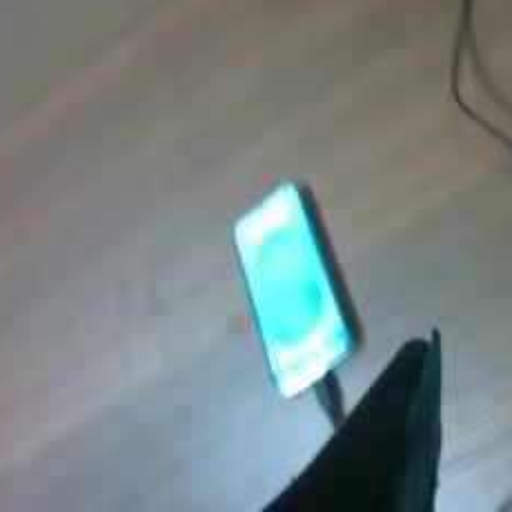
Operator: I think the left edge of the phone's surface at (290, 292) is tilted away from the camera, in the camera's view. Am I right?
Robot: yes
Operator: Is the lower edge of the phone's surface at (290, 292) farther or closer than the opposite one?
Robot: closer
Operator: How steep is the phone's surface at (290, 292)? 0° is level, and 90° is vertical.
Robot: 0 degrees
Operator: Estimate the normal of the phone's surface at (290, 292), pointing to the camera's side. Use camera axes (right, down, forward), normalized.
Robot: (-0.68, -0.24, -0.69)
